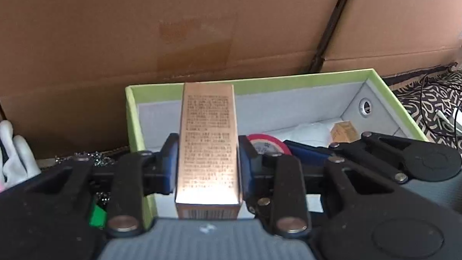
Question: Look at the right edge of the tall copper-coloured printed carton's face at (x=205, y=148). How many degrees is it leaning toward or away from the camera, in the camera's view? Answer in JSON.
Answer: {"direction": "none", "degrees": 0}

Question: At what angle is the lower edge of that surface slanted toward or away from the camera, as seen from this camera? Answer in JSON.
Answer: {"direction": "toward", "degrees": 38}

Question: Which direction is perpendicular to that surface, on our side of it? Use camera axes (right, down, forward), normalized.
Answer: x=0.06, y=-0.67, z=-0.74

